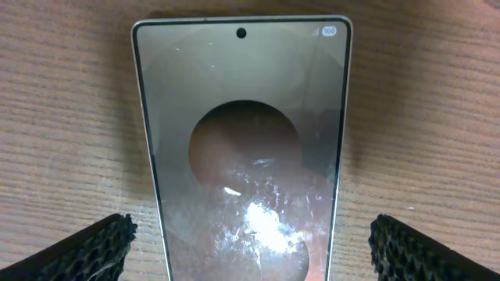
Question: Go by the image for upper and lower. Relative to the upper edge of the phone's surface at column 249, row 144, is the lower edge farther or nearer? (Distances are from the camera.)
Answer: Farther.

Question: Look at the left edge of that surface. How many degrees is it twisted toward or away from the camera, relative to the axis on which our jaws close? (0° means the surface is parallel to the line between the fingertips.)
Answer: Toward by 1 degree.

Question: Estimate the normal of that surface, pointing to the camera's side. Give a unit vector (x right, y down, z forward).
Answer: (0.01, 0.31, -0.95)

